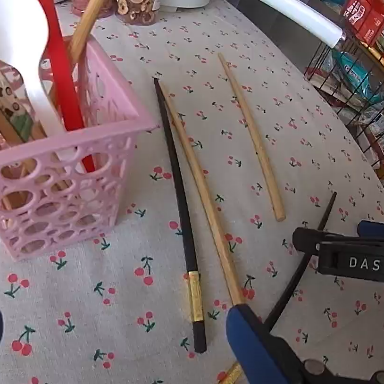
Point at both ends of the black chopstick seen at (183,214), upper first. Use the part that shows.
(155,78) and (201,353)

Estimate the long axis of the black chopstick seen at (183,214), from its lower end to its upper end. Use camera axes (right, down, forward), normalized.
(-0.17, -0.85, 0.50)

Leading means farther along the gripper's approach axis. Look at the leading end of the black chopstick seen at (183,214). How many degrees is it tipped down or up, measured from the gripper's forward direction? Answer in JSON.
{"direction": "up", "degrees": 50}

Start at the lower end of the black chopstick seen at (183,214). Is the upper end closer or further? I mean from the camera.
further

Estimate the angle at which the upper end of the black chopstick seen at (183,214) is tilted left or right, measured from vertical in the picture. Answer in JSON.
{"direction": "left", "degrees": 9}

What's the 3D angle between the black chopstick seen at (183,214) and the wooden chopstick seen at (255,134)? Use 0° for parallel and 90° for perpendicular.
3°

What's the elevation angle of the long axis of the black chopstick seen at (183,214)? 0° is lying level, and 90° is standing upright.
1°

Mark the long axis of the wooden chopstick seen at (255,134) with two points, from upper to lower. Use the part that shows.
(219,52) and (281,220)

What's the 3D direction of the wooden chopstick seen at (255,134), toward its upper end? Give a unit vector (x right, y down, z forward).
(-0.12, -0.85, 0.51)

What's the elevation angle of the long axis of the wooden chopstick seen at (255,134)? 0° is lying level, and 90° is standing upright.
1°

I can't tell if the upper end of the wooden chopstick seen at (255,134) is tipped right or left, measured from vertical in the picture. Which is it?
left

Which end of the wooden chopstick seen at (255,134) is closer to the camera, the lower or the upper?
lower

